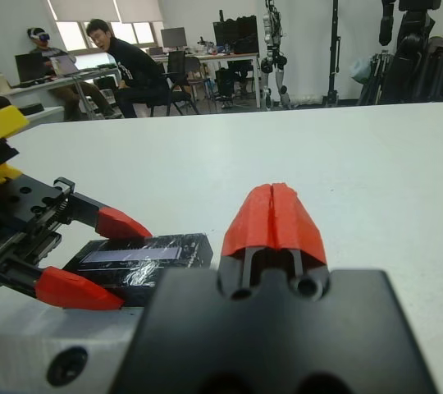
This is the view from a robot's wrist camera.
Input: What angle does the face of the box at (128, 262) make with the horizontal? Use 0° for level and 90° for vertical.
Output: 4 degrees
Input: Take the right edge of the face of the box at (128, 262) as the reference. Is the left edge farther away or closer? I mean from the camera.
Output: farther away
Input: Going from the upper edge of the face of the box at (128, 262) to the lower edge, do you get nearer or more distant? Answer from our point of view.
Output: nearer
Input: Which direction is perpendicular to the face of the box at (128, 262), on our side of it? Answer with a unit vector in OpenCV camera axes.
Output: x=-0.23, y=-0.82, z=-0.53
